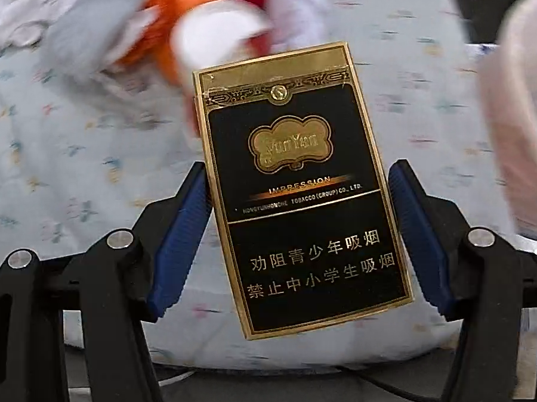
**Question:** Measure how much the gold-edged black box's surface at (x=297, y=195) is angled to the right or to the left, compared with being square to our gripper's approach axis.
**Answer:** Right by 1 degree.

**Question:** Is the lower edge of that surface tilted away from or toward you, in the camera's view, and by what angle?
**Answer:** Toward by 2 degrees.

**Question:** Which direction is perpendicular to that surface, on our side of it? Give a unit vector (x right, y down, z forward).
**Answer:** [-0.05, -0.02, -1.00]

